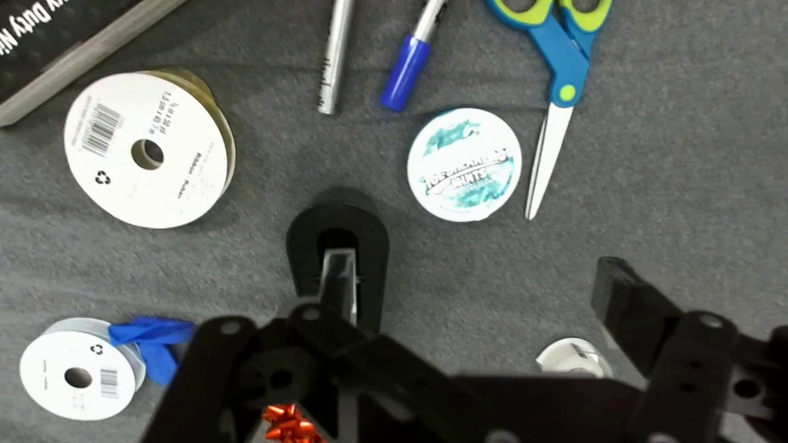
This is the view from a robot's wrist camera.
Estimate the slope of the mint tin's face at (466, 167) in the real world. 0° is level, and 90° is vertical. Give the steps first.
Normal (right, down, forward): [0.07, 0.33, -0.94]
Up: [0.06, 0.34, -0.94]
Result: 1°

